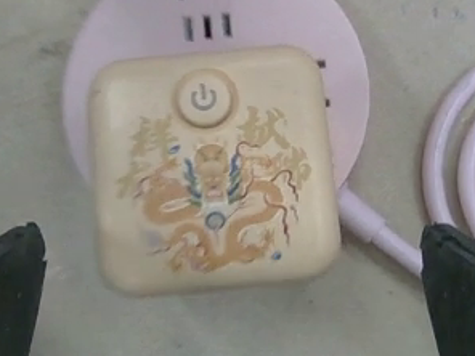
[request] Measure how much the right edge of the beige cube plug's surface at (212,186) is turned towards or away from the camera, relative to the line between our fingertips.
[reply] Towards by 2 degrees
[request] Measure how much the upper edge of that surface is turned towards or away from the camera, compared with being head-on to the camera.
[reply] Away by 4 degrees
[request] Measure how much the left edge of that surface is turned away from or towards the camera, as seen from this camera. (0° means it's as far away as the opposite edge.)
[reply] Away by 4 degrees
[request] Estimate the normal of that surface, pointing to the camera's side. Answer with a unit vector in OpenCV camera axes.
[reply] [-0.04, -0.08, -1.00]
